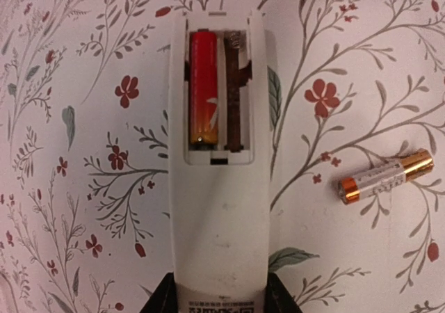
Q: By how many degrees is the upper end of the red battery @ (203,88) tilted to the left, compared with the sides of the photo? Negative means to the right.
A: 1
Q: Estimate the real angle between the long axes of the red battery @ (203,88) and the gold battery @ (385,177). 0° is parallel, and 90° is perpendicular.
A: 74°
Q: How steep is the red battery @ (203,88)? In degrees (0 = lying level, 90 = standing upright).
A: 0°
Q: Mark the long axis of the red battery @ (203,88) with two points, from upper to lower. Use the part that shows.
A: (202,31) and (204,145)
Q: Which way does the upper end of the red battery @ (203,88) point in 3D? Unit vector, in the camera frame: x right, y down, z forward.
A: (-0.03, -1.00, 0.01)
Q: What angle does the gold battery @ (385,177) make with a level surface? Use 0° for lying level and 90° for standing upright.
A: 3°
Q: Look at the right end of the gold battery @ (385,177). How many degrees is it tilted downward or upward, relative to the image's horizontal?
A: upward by 21°
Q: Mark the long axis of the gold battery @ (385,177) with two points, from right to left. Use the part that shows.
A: (431,158) and (339,194)
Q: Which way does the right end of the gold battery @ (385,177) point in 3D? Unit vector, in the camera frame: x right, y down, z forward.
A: (0.93, -0.31, -0.20)
